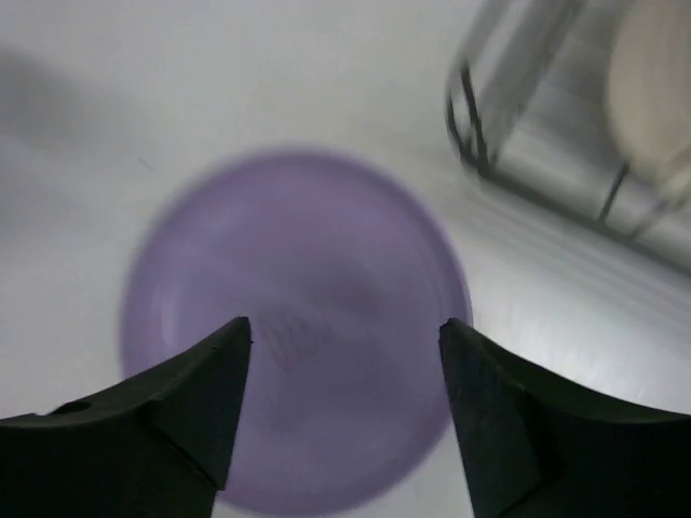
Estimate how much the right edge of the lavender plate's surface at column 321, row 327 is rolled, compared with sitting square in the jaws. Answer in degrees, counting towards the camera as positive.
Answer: 9
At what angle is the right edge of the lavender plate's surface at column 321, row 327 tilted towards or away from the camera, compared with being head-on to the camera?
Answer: towards by 12 degrees
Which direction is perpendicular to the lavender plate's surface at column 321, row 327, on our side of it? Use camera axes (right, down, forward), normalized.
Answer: [-0.16, -0.09, -0.98]
